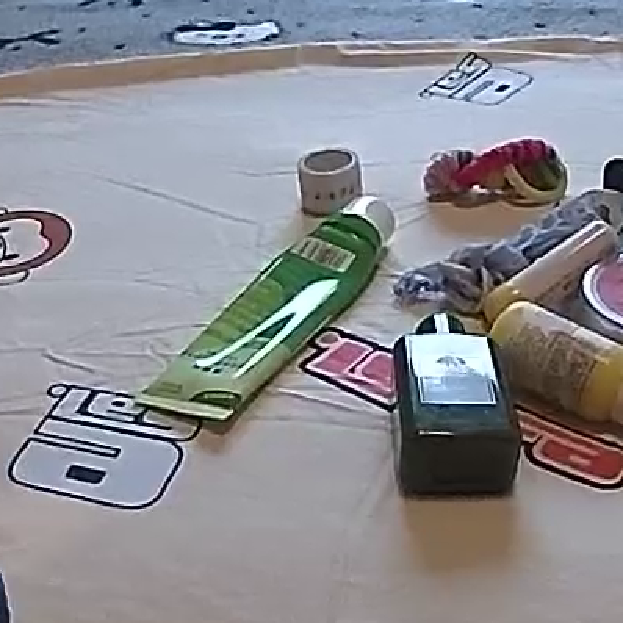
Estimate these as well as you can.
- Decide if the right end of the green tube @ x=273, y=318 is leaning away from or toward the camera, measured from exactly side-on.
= Away.
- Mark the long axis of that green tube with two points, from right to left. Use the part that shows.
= x=386, y=210 and x=161, y=426
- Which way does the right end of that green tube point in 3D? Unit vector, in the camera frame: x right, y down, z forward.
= (0.52, -0.52, 0.68)
